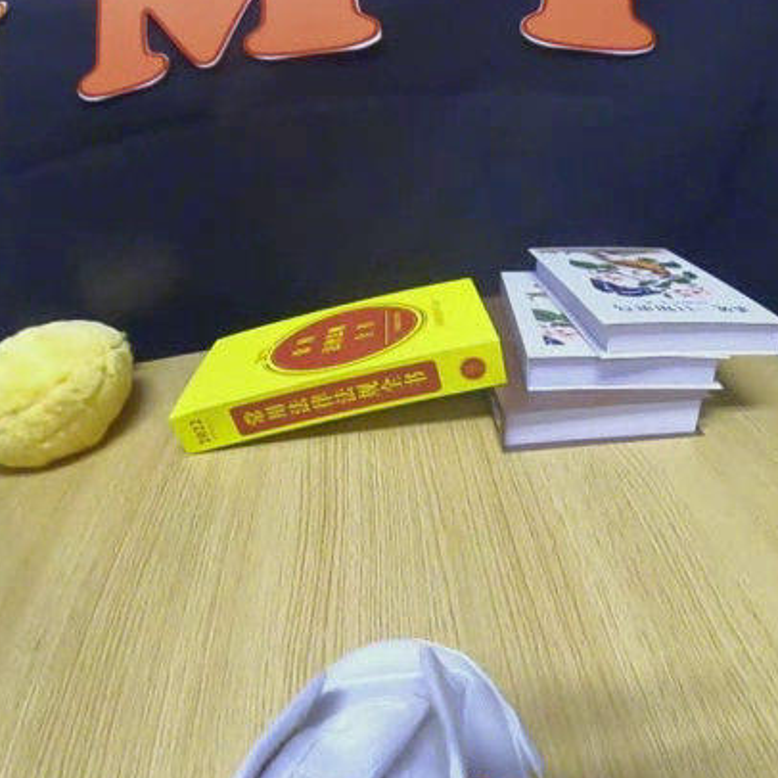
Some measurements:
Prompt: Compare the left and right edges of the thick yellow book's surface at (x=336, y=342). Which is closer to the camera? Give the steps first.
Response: Normal (right, down, forward): [-0.26, -0.86, -0.45]
Result: the right edge

